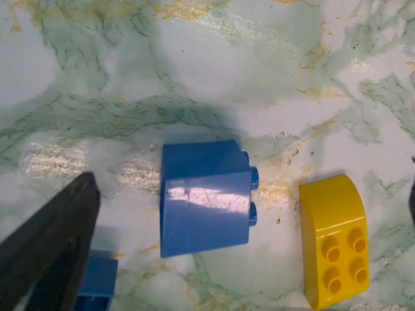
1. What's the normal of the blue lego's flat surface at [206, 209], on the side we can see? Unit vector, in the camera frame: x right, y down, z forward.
x=0.17, y=0.40, z=-0.90
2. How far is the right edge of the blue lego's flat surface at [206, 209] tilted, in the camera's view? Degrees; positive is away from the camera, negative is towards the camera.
11
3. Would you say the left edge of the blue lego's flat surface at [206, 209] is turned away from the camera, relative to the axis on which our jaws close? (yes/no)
No
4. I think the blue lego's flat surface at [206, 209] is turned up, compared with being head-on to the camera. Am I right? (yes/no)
No
